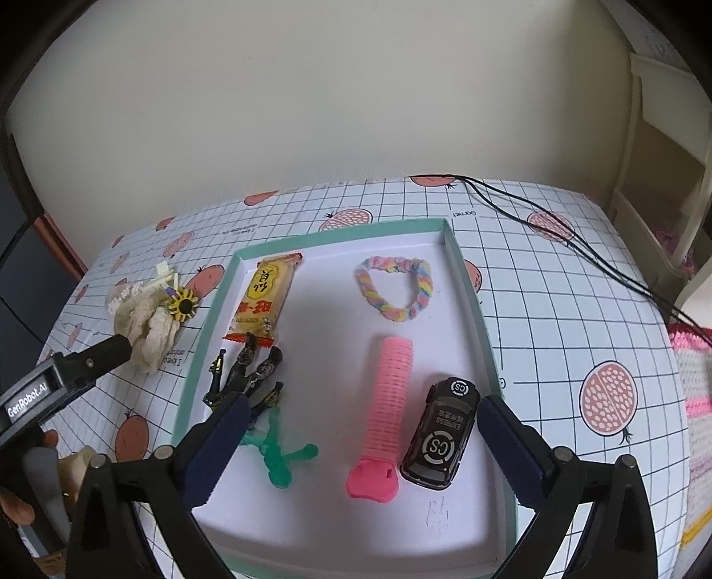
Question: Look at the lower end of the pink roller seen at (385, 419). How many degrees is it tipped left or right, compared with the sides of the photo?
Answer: 10° left.

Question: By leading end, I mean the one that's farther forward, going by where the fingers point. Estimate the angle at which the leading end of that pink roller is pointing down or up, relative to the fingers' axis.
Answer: 38° up.

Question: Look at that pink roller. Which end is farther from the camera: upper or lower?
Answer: The upper end.

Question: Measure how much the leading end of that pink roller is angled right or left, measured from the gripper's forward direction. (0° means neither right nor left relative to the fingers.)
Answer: 14° right.

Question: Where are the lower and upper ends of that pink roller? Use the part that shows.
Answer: (369, 500) and (397, 337)

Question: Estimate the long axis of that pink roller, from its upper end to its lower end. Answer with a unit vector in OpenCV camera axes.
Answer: (-0.20, 0.72, -0.66)

